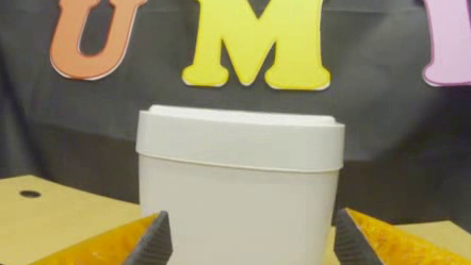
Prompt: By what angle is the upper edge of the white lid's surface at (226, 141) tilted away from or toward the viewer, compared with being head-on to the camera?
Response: toward the viewer by 6 degrees

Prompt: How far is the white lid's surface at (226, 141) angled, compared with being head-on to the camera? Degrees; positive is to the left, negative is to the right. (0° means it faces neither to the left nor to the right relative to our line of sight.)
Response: 11

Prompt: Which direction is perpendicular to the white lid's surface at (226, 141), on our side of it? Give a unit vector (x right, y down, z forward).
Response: [-0.17, 0.07, -0.98]

